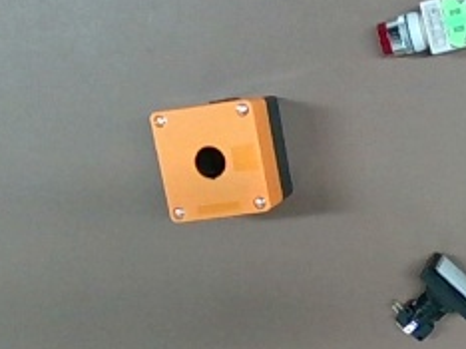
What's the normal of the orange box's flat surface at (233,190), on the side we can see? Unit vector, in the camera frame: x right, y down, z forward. [-0.31, 0.16, -0.94]
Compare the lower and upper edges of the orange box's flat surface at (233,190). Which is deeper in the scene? the lower edge
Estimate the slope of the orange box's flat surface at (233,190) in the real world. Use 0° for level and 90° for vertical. 0°
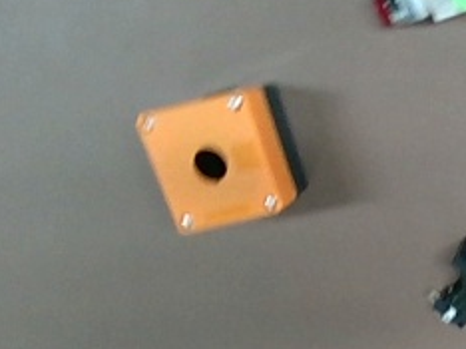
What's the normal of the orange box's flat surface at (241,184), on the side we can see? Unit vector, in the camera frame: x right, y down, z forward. [-0.34, 0.22, -0.91]
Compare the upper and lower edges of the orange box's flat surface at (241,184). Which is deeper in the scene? the lower edge
